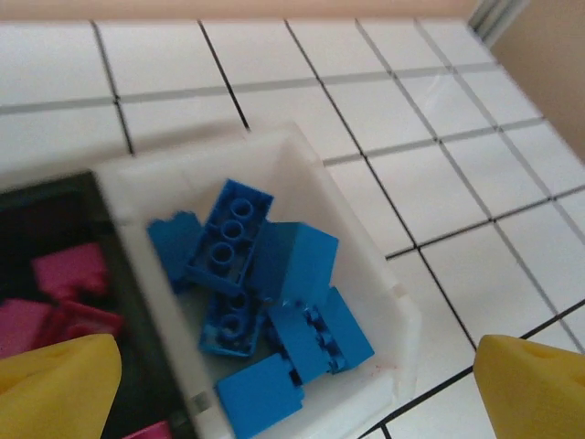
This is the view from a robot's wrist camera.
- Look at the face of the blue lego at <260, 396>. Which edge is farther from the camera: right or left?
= The right edge.
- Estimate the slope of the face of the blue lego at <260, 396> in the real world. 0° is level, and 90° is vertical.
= 1°.
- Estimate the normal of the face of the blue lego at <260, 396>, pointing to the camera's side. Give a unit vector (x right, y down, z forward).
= (0.28, -0.48, -0.83)
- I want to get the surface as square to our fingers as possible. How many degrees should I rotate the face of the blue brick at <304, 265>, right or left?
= Turn it left by 33°.
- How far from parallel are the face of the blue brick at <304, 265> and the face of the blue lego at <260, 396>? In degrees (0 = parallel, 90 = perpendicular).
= 31°.
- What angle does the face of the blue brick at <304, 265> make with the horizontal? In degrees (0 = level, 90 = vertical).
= 31°.
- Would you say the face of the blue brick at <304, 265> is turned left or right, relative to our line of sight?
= Right.
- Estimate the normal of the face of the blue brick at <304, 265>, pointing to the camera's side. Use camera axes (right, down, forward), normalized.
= (0.51, 0.01, -0.86)
